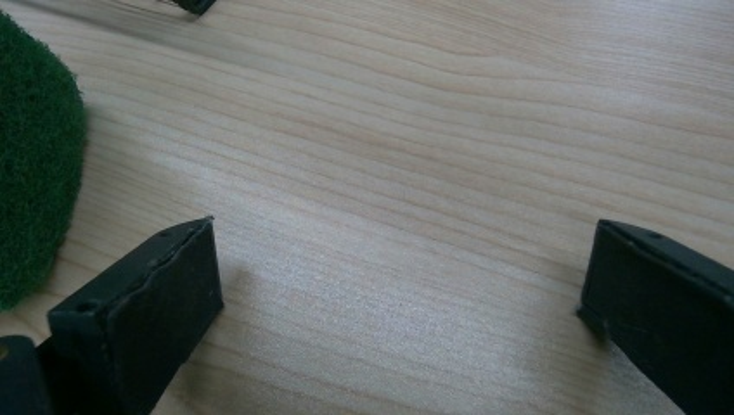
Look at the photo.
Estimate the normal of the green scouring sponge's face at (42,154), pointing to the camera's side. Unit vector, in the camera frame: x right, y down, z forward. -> [0.99, -0.11, 0.09]
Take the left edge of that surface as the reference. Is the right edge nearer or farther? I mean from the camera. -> Farther.
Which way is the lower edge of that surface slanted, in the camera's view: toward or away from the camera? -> Toward the camera.
